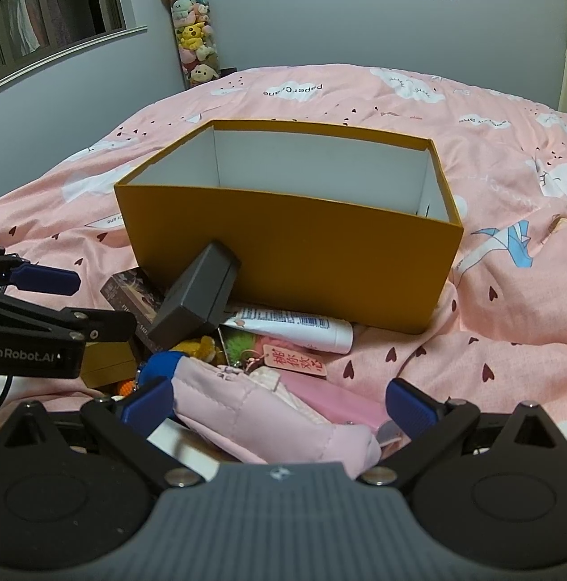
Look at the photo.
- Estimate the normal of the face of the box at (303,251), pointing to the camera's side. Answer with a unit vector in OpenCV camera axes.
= [-0.28, 0.66, -0.69]
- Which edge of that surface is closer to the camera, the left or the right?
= Right
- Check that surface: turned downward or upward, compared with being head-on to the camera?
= Down
